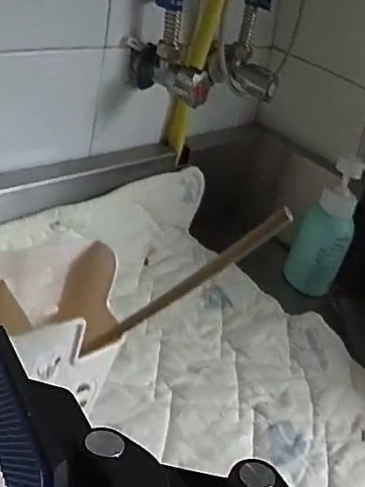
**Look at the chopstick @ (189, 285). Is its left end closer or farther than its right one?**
Farther.

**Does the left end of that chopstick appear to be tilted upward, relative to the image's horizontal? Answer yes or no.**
No.

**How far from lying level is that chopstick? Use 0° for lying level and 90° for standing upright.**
58 deg.

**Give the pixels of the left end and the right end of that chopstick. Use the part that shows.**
(82, 351) and (289, 211)

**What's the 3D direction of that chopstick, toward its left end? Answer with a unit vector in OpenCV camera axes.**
(-0.74, 0.52, 0.42)

